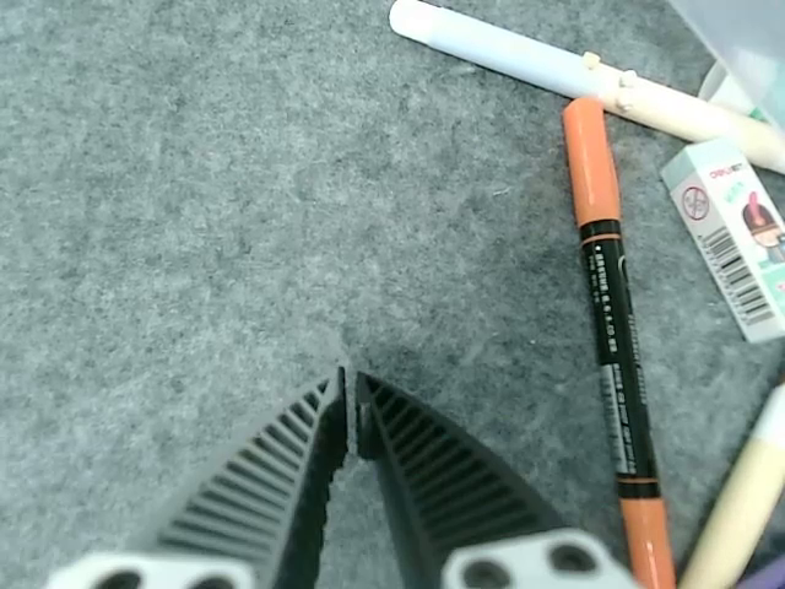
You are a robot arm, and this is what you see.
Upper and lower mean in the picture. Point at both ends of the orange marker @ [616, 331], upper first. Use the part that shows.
[584, 97] and [652, 588]

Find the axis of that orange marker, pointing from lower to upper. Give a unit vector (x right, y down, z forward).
x=-0.05, y=-0.97, z=0.23

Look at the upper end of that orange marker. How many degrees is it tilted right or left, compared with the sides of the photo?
Left by 8°.

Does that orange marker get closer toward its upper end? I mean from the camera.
No.

